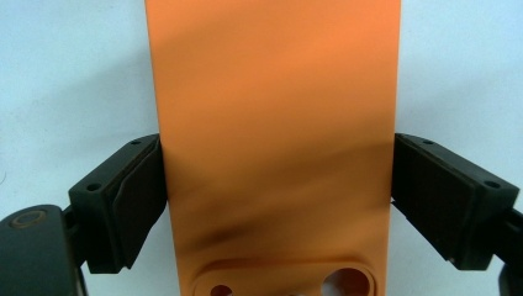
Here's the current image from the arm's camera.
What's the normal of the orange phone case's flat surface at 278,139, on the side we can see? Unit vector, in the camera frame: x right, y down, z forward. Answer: x=0.00, y=0.21, z=-0.98
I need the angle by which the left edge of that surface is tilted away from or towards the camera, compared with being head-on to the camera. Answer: 3 degrees towards the camera
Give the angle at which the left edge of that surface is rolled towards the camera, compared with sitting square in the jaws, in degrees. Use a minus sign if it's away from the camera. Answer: 0
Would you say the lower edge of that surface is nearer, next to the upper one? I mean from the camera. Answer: No
